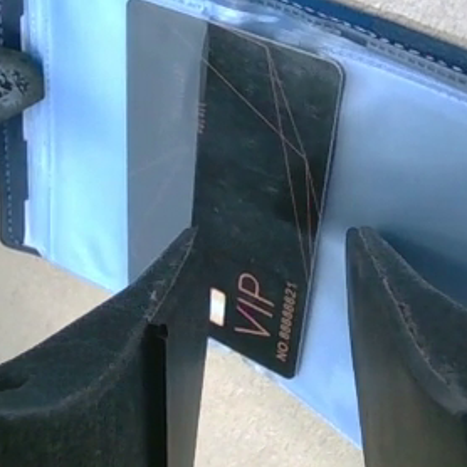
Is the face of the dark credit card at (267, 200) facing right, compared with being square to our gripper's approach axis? No
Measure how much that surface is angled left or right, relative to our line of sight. 37° left
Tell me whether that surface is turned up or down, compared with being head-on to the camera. Down
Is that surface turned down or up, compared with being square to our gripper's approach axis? Up
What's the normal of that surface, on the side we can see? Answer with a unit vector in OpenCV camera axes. (-0.58, 0.43, -0.69)
